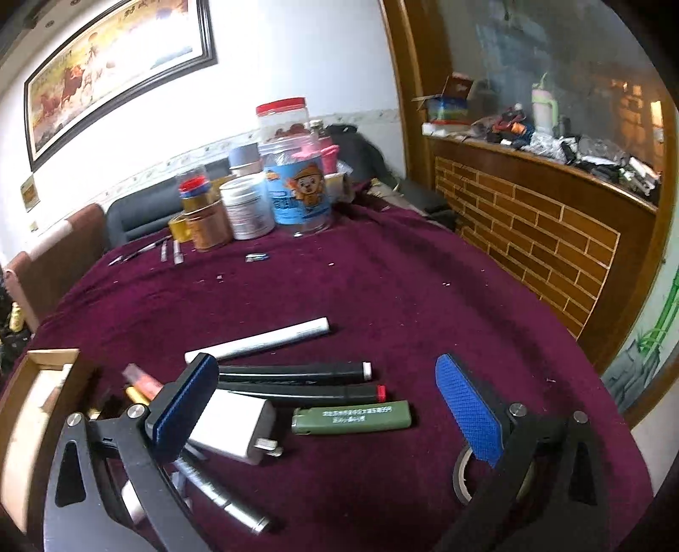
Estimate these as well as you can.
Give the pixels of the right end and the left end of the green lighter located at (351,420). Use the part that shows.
(411,412) and (291,423)

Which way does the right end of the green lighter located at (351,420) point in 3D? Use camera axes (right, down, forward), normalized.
[0.99, -0.13, -0.05]

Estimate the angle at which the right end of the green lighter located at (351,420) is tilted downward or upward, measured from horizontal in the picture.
Up by 5 degrees

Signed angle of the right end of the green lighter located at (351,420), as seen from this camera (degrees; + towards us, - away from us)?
4

